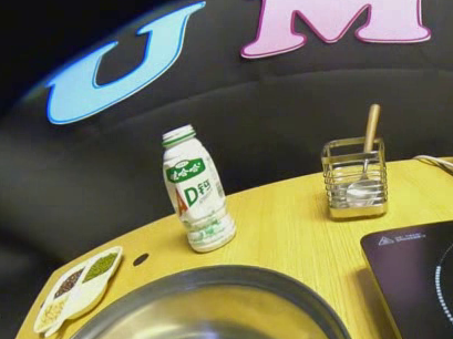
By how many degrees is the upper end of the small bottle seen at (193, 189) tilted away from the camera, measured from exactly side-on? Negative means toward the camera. -11
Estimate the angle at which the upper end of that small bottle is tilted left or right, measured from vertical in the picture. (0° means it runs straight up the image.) left by 19°
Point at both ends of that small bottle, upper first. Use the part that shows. (175, 130) and (217, 249)
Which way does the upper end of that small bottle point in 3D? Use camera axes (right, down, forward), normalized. (-0.31, -0.94, -0.15)
